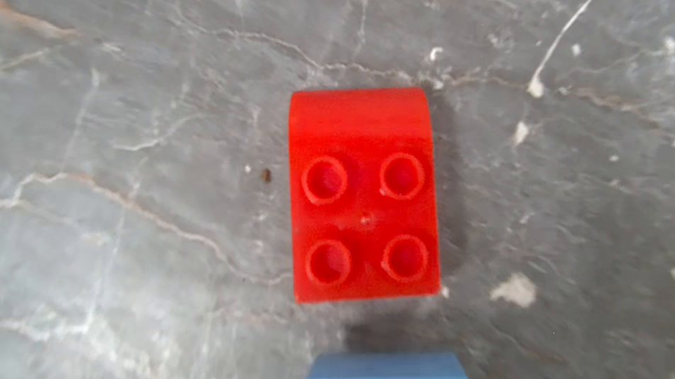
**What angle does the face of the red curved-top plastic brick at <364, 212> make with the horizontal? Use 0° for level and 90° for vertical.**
2 degrees

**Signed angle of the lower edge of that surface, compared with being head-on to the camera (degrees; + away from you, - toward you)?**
0

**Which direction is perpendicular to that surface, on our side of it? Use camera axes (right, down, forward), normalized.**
(-0.03, -0.04, -1.00)

